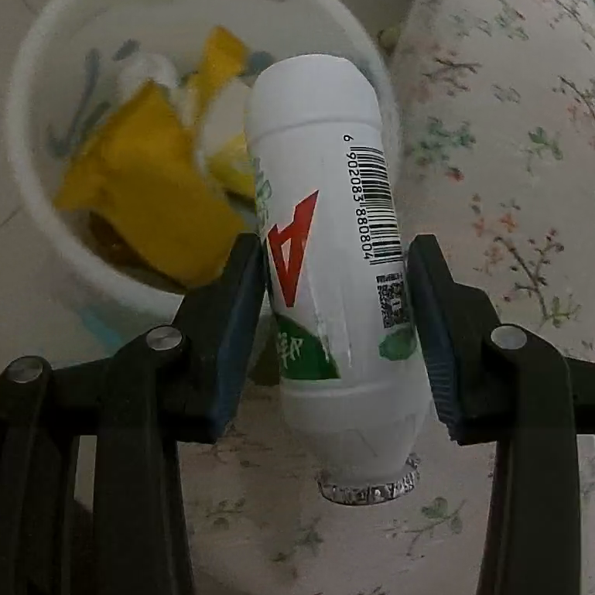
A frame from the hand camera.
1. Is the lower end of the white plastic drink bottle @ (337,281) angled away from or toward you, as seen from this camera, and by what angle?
Away from me by 1°
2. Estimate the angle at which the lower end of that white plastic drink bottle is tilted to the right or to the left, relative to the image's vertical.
To the right by 10°
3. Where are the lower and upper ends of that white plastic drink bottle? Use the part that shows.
(377,503) and (301,54)
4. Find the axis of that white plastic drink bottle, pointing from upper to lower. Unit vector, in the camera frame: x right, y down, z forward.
(0.15, 0.99, 0.03)
